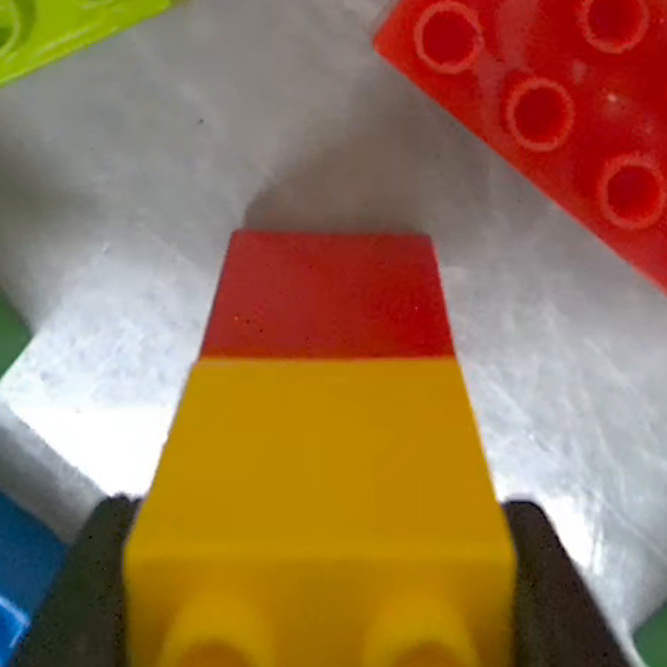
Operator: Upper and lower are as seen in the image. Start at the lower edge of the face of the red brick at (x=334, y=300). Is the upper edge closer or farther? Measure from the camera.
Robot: farther
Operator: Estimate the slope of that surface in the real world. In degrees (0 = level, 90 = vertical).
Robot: 86°
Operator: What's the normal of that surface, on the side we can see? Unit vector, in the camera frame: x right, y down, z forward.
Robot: [0.00, -0.91, -0.41]
